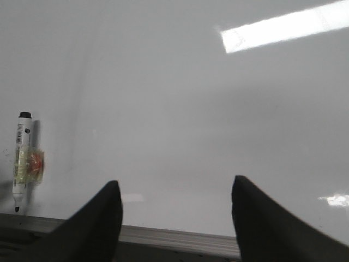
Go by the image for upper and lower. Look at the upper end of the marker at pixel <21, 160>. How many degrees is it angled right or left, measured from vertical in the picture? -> 4 degrees right
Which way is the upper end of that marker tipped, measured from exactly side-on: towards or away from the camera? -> Towards
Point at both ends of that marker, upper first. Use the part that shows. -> <24, 111> and <17, 212>
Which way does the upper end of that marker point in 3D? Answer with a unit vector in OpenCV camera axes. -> [0.13, -0.98, -0.12]
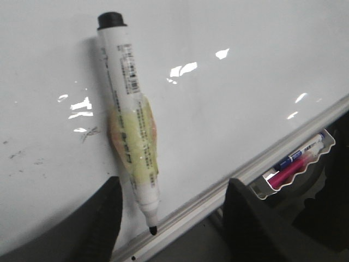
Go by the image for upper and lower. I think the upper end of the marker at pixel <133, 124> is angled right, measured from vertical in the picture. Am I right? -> No
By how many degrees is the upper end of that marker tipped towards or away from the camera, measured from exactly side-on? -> 17 degrees towards
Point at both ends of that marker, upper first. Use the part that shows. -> <109, 12> and <155, 234>
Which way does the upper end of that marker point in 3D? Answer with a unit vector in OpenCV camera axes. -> [-0.16, -0.94, -0.30]
